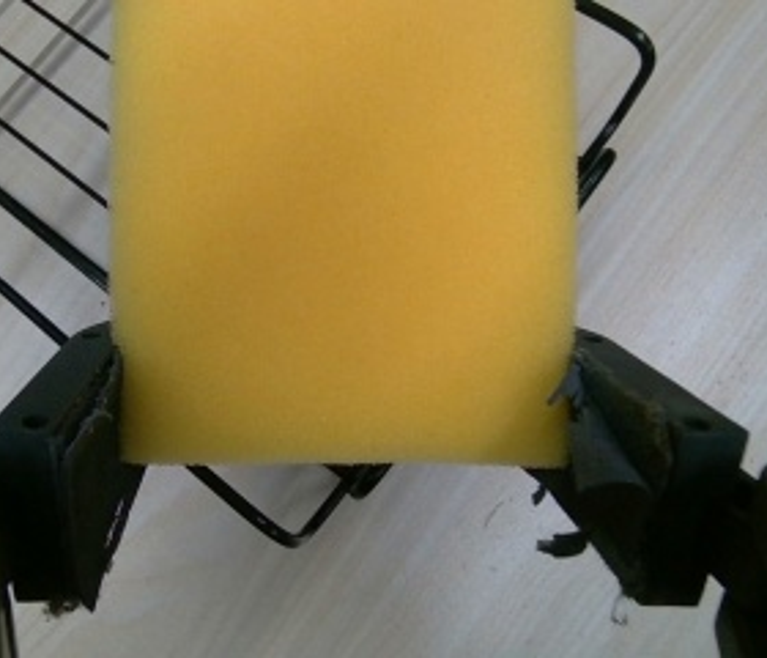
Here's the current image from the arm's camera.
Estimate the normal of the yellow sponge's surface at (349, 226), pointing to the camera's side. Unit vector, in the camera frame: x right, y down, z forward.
x=0.14, y=0.02, z=-0.99
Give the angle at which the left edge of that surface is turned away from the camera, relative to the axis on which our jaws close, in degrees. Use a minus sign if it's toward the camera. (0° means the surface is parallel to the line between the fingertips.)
1
